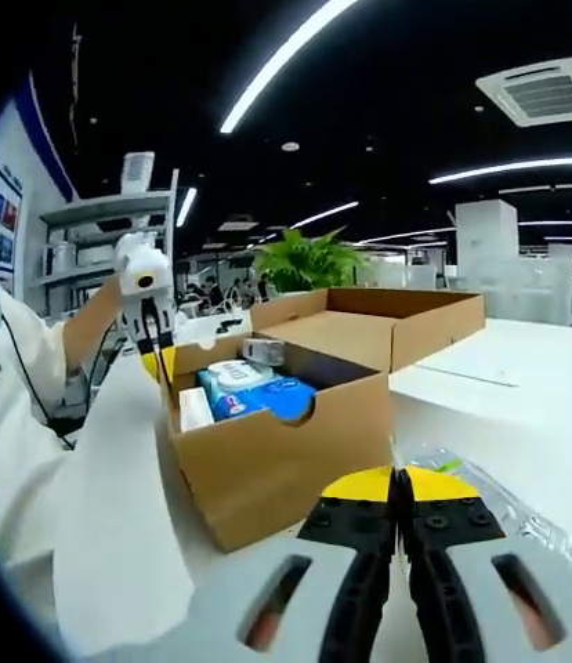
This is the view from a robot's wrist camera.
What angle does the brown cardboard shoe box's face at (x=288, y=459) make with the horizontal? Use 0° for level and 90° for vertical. 90°
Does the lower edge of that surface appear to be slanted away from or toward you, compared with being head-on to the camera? Away
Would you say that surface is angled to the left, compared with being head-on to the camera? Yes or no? No
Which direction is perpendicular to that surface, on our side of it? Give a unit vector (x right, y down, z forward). (0.43, 0.11, -0.90)
